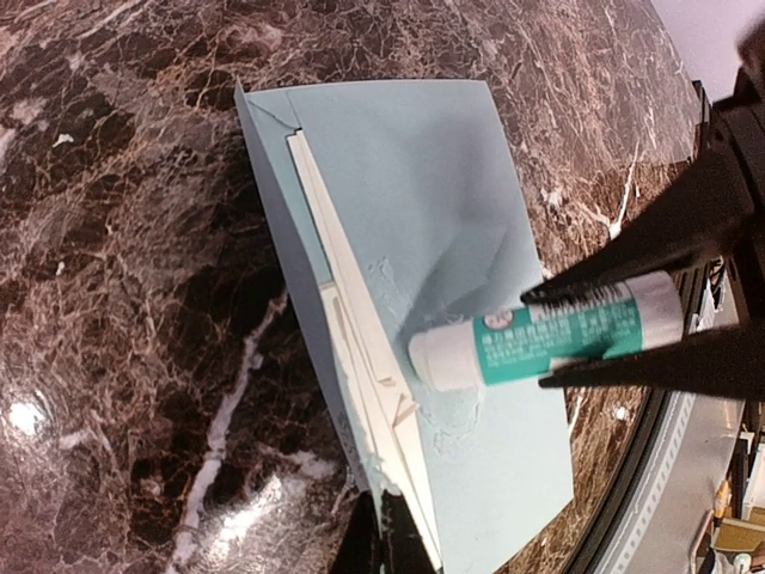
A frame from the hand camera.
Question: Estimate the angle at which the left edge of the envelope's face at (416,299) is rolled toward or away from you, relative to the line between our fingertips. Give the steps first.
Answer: Normal (right, down, forward): [0.53, -0.04, -0.85]
Line between the fingertips: [1.00, -0.02, 0.01]
Result: 32° toward.

